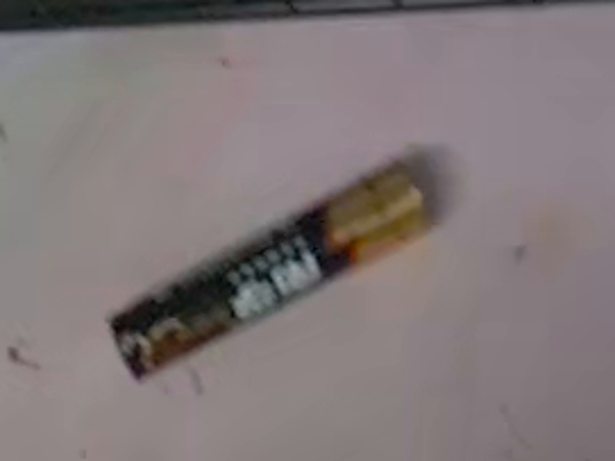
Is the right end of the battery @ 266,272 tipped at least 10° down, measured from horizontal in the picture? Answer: No
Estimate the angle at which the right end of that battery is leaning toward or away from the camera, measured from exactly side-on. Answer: 4° away
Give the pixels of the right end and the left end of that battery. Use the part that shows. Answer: 429,186 and 118,351
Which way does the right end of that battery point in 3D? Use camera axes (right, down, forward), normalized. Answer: x=0.89, y=-0.44, z=0.10
